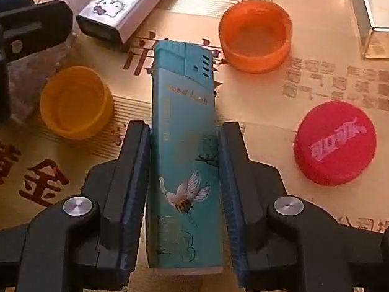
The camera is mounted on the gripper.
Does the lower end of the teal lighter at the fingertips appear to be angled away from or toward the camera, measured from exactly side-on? Toward
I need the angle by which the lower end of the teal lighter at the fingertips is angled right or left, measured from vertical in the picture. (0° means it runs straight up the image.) Left by 1°
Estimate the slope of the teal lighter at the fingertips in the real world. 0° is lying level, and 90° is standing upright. 1°
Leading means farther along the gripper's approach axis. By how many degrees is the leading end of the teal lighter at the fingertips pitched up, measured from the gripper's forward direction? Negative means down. 41
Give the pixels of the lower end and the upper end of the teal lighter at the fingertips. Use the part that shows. (181, 274) and (184, 40)
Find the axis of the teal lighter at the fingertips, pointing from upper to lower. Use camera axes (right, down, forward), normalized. x=0.00, y=0.95, z=-0.30
